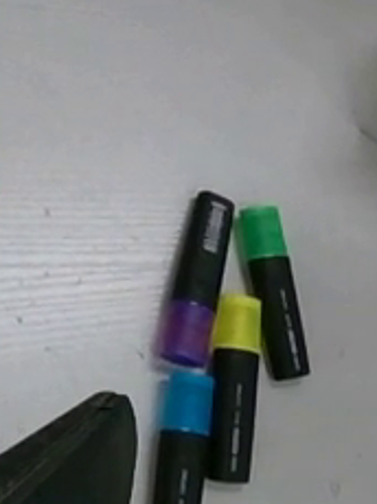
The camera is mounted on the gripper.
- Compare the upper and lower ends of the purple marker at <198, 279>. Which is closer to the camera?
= lower
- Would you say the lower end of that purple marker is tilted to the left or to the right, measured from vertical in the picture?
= left
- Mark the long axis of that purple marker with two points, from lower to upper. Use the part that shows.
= <179, 364> and <216, 193>
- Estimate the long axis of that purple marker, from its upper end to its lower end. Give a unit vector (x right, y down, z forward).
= [-0.20, 0.87, -0.46]
